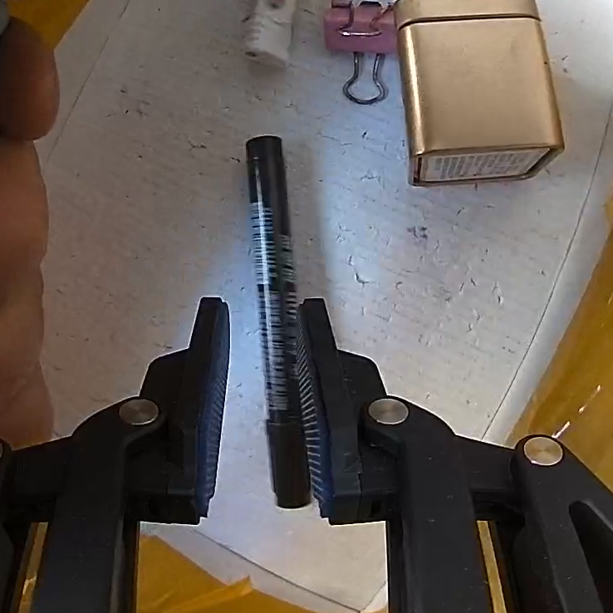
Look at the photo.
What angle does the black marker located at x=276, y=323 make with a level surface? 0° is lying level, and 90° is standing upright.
1°
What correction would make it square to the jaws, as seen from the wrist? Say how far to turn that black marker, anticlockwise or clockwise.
turn it clockwise by 4°
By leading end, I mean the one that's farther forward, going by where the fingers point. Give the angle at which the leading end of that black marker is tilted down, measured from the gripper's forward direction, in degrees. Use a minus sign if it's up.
-63
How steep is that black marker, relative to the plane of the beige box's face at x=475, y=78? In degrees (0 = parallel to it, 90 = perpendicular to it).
2°
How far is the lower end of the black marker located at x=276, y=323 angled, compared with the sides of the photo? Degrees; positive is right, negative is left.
4
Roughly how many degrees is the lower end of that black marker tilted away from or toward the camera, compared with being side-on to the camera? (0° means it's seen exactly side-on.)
away by 5°
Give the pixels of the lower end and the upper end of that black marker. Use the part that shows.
x=288, y=508 and x=264, y=136
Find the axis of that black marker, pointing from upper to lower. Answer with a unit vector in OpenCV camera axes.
x=0.07, y=1.00, z=0.05
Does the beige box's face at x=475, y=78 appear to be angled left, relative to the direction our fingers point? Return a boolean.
true
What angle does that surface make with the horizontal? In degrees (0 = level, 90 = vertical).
3°
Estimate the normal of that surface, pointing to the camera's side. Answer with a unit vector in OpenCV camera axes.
x=-0.17, y=0.09, z=-0.98
